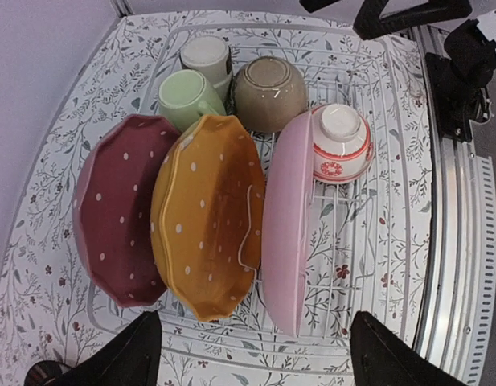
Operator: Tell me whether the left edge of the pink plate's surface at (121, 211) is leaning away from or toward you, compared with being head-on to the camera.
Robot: Toward
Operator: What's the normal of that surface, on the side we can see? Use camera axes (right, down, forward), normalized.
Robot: [0.97, 0.06, -0.24]
